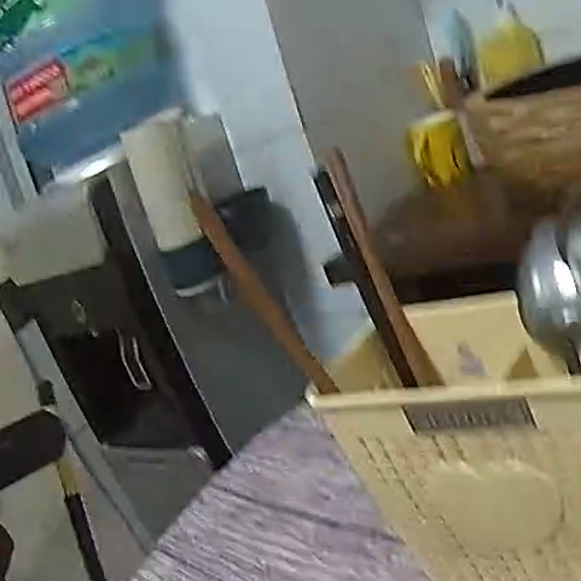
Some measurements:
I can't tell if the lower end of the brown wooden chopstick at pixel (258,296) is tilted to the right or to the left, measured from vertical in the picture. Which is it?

right

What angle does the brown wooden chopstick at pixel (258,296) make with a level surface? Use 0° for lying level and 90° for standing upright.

77 degrees

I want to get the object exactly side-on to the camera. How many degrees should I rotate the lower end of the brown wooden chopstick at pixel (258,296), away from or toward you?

turn it 8 degrees toward me

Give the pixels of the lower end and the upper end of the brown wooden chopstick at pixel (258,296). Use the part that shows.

(332,396) and (190,193)

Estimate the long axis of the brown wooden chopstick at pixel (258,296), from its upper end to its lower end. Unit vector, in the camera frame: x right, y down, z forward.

(0.59, 0.80, 0.15)

